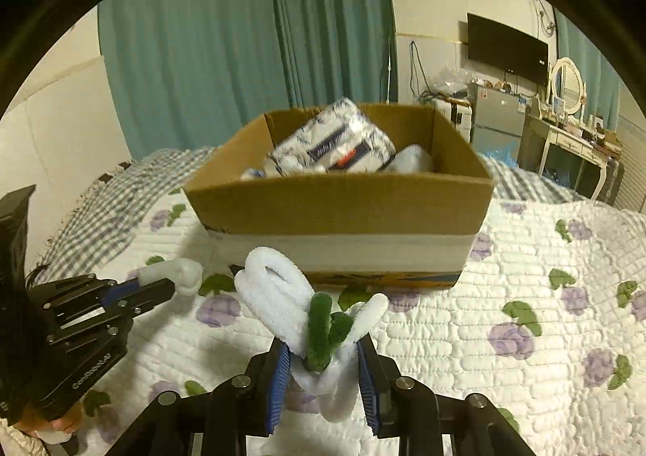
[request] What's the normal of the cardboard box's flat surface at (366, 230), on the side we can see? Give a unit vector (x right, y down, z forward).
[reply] (-0.11, 0.68, -0.73)
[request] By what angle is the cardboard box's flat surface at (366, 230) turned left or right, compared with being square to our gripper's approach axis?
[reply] 8° left.
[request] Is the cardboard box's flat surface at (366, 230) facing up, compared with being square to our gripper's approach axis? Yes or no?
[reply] No.
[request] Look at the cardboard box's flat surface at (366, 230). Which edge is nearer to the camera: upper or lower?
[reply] Upper.
